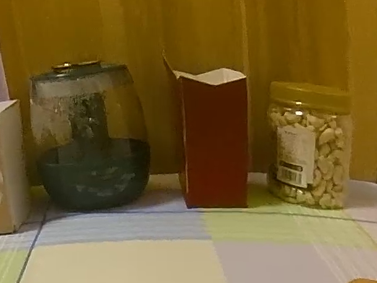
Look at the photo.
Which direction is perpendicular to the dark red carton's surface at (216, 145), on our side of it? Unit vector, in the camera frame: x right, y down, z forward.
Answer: (0.10, 0.20, -0.97)
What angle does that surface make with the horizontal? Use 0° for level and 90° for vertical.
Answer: 90°
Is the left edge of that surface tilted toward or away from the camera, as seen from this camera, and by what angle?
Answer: 9° toward
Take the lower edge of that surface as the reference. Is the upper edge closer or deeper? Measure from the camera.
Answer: closer
